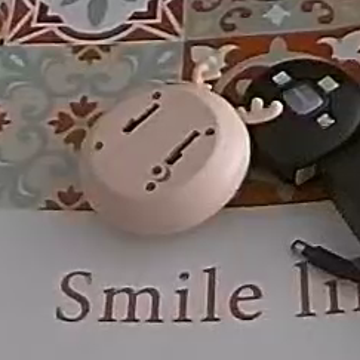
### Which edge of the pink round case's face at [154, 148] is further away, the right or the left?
The left edge

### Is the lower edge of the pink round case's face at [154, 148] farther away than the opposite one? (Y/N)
N

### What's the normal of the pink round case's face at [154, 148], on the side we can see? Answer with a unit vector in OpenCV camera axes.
x=-0.30, y=-0.48, z=-0.82

